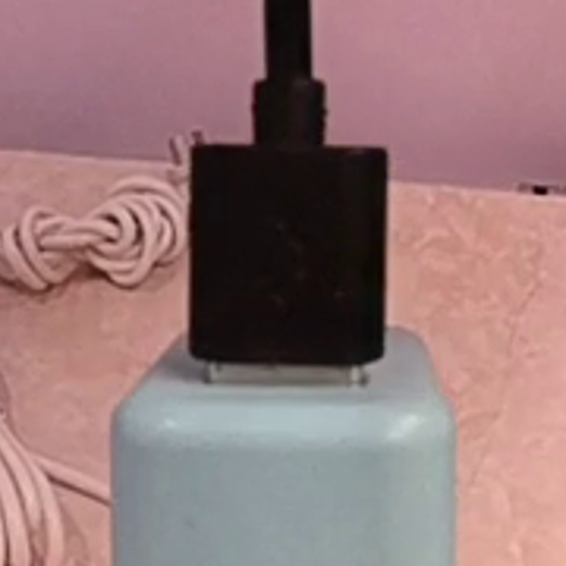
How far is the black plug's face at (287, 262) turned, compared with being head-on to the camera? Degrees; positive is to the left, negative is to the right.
1
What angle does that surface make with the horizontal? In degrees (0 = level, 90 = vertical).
60°.
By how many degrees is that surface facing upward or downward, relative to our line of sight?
Down by 1°.
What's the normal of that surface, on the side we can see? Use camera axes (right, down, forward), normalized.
[-0.03, 0.04, -1.00]
